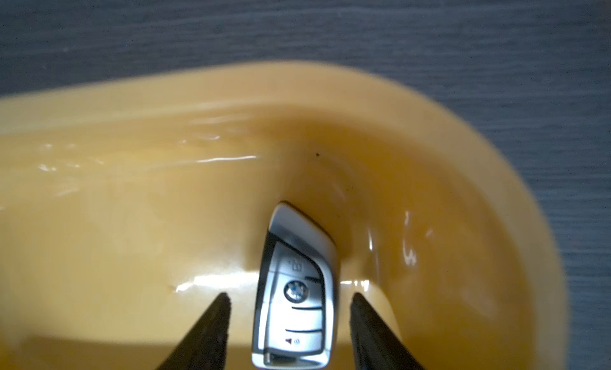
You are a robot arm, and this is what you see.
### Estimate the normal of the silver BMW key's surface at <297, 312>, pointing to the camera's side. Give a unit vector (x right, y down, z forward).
[-0.02, 0.13, -0.99]

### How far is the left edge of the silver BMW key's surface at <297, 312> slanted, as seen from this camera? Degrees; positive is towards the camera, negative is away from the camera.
-4

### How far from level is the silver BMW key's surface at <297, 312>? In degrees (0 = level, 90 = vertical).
5°

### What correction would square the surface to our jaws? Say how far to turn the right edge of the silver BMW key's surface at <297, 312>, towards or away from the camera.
turn it away from the camera by 3°

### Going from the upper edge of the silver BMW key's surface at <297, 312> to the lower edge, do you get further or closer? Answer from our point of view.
further

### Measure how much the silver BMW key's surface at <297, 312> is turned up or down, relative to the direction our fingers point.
up by 20°

